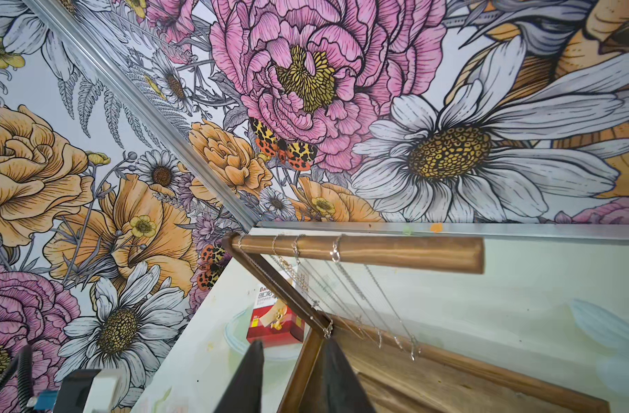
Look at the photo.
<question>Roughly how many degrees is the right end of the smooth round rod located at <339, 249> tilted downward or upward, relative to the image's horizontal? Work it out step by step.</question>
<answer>Ends: right <485, 256>; left <222, 243>
Result: 3 degrees downward</answer>
